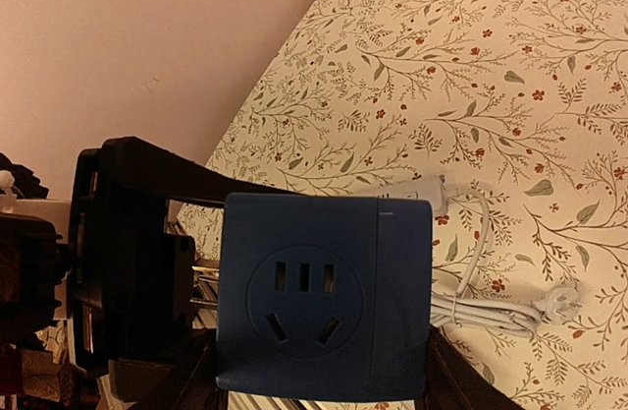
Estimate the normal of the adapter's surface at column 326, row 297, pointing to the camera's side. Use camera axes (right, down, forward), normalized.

(-0.06, -0.17, -0.98)

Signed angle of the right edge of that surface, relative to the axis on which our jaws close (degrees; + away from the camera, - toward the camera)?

-3

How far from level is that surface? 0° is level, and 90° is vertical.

36°

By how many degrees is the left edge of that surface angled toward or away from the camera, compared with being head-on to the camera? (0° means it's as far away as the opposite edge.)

1° away

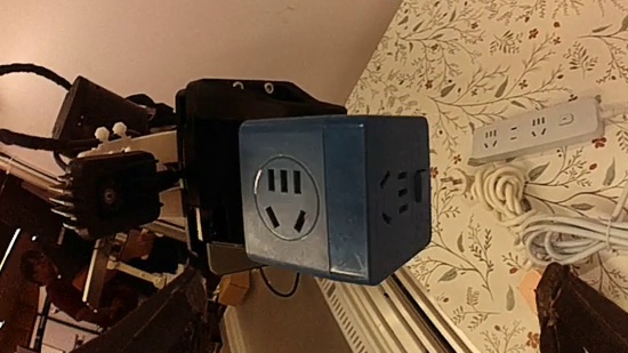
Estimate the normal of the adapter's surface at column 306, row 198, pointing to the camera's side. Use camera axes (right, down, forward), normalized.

(-0.60, 0.12, -0.79)

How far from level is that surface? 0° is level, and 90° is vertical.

34°

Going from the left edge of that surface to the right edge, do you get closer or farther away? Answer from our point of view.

closer

